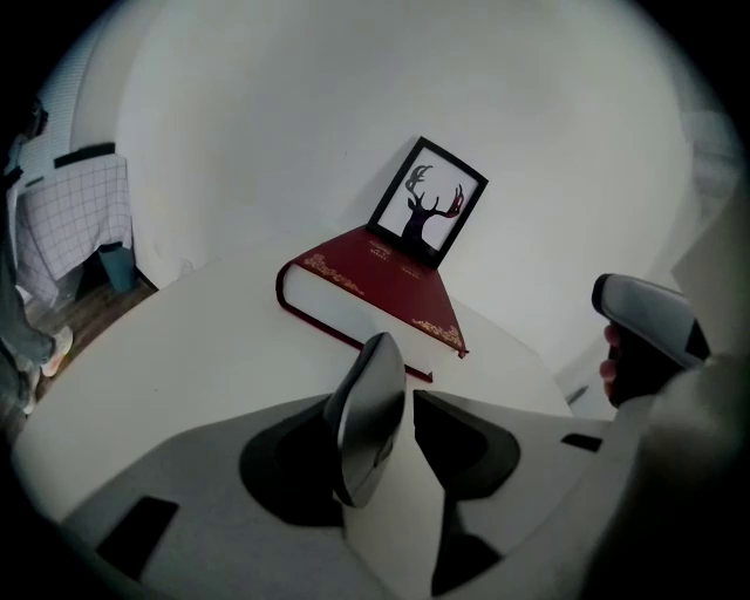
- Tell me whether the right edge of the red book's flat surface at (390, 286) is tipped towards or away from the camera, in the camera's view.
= away
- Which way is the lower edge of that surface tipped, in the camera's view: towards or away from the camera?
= towards
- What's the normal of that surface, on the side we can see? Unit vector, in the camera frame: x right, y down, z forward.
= x=0.44, y=-0.74, z=-0.51
